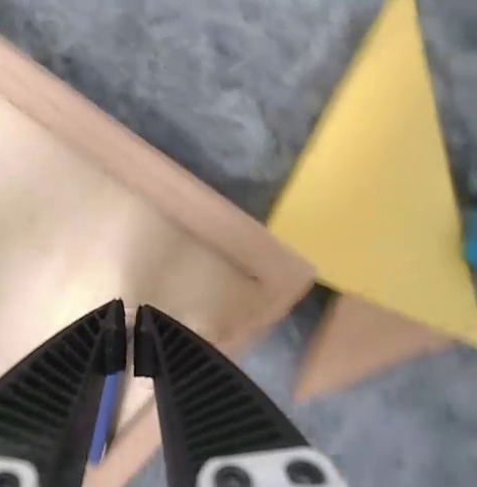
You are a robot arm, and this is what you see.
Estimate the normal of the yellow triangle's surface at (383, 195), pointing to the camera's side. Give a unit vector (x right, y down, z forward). x=0.09, y=0.31, z=-0.95
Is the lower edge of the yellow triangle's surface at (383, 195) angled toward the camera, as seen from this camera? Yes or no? No
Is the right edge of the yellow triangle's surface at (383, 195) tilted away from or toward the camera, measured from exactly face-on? Away from the camera
